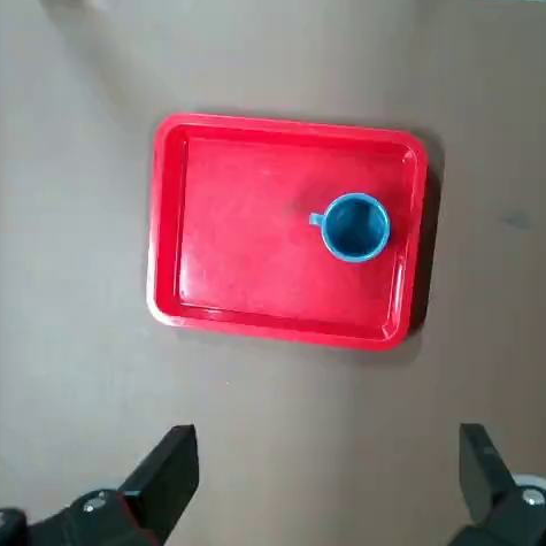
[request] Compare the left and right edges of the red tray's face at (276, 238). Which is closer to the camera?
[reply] right
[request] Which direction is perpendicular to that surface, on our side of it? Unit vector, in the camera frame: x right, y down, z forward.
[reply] x=-0.25, y=0.10, z=-0.96
